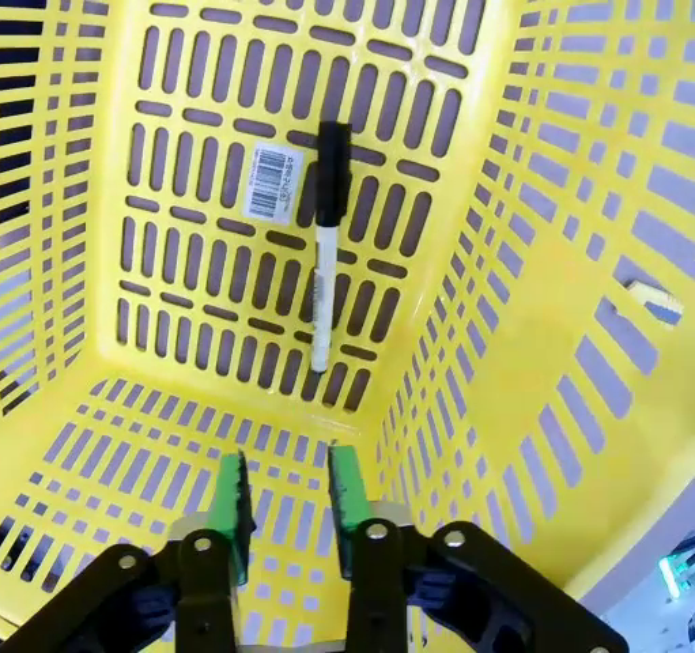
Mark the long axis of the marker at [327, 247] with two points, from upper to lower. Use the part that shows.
[336, 123] and [316, 372]
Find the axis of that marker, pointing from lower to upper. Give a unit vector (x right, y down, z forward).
x=0.11, y=-0.87, z=-0.48
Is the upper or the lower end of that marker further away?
the lower end
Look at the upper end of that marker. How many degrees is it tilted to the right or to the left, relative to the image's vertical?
5 deg to the right
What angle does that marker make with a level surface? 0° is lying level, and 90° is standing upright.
1 deg
